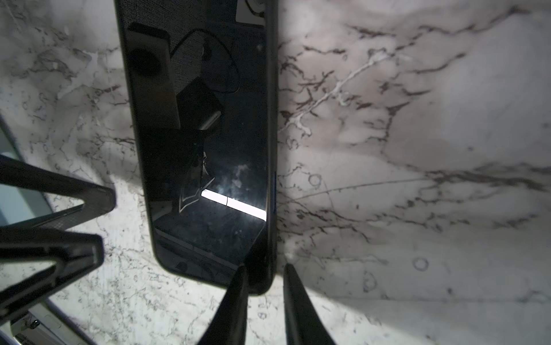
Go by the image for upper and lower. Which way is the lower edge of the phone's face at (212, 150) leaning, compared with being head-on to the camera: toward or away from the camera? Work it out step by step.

Normal (right, down, forward): x=-0.18, y=0.24, z=-0.95
Result: Away.

